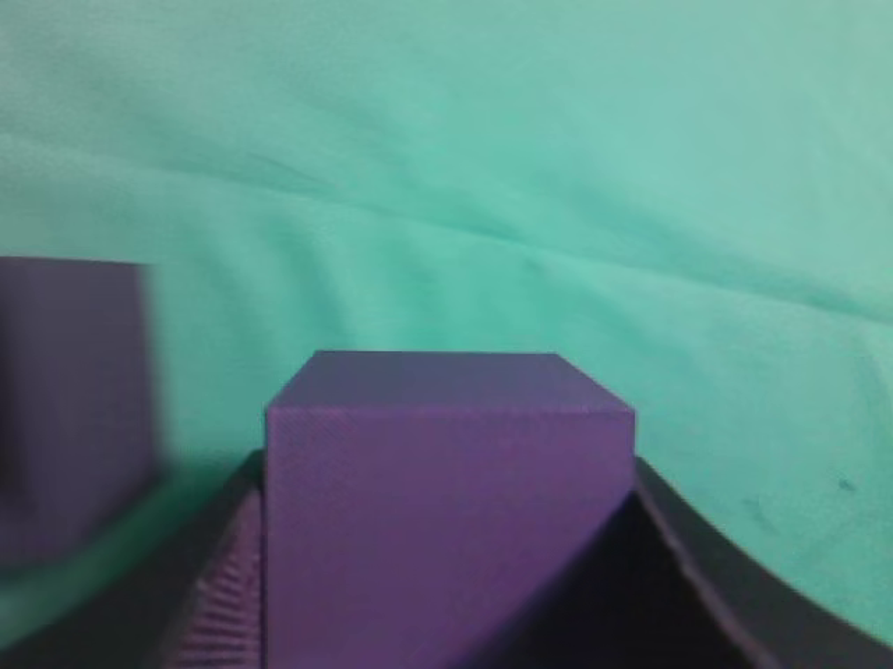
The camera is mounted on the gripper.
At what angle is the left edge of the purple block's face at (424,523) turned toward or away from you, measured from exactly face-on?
toward by 4 degrees
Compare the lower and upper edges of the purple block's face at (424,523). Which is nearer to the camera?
upper
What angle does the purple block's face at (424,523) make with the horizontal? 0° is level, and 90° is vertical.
4 degrees
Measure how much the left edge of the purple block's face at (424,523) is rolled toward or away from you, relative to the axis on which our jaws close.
toward by 4 degrees
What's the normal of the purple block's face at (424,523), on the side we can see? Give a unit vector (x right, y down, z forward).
[0.10, 0.11, -0.99]
